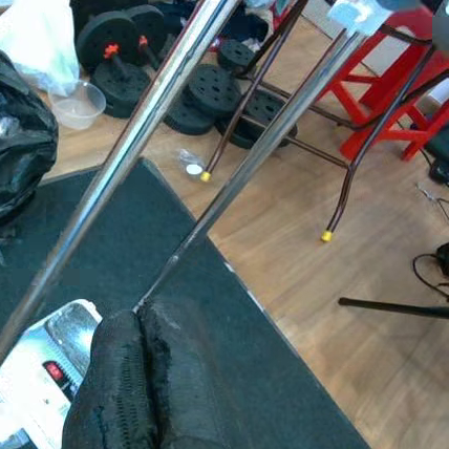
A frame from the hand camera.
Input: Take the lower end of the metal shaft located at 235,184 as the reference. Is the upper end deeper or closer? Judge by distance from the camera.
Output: closer
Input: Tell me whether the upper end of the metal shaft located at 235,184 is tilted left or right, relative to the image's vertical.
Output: right
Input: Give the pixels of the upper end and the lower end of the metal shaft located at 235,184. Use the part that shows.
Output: 356,30 and 136,307
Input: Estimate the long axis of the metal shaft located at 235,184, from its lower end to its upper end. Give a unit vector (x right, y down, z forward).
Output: (0.49, -0.59, -0.64)
